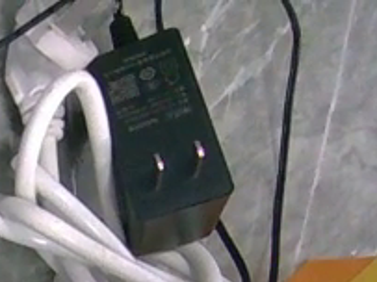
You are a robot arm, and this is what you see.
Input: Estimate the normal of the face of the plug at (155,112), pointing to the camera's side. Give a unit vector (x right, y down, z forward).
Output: [0.07, -0.45, -0.89]
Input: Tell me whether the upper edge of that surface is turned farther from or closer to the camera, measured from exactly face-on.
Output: Farther from the camera
